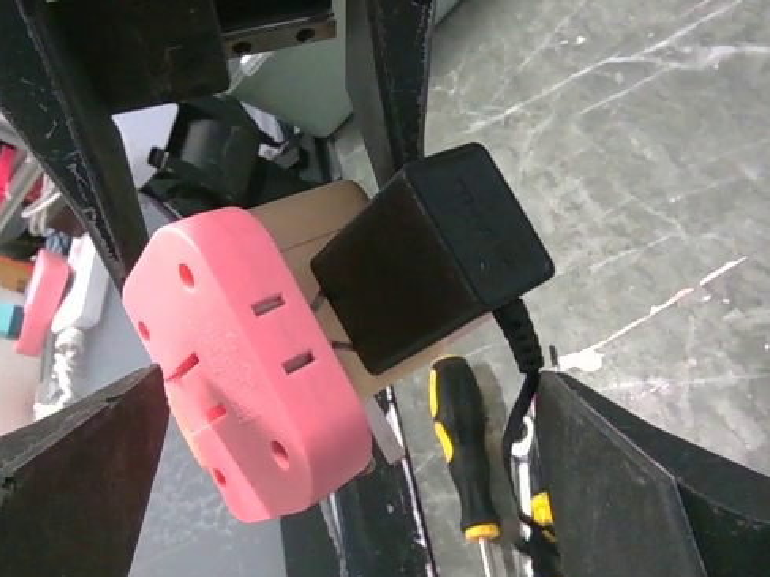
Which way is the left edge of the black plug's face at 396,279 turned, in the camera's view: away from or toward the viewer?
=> away from the viewer
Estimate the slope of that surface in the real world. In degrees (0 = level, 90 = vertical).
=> 39°
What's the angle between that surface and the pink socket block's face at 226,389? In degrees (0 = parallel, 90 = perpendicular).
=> 2°
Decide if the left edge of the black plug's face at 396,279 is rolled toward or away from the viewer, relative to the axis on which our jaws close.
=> away from the viewer
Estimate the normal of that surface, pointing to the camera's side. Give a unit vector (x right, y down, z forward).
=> (-0.70, 0.33, -0.63)
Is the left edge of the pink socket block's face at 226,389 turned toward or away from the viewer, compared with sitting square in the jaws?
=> away from the viewer
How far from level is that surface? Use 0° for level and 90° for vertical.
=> 38°
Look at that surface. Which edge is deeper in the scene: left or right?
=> the left edge
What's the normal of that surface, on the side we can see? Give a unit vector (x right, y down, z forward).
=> (-0.69, 0.30, -0.66)
